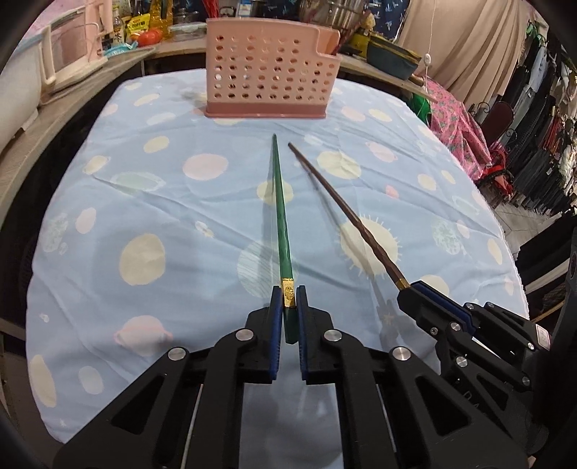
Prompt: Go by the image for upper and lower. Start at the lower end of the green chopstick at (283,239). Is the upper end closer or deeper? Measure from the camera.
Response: Deeper

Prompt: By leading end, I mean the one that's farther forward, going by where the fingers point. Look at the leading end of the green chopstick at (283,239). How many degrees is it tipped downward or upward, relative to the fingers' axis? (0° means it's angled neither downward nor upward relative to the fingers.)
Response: 32° up

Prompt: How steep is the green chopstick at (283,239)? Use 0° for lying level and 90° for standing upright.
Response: 11°

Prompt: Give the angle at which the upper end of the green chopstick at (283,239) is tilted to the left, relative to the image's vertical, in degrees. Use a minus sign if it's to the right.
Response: 6

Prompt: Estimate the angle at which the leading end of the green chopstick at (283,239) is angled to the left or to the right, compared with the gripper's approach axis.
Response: 6° left

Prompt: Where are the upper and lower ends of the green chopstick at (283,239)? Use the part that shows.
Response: (273,134) and (293,344)

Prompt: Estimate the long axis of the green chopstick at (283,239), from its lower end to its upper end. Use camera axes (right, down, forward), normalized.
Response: [-0.09, -0.73, 0.67]

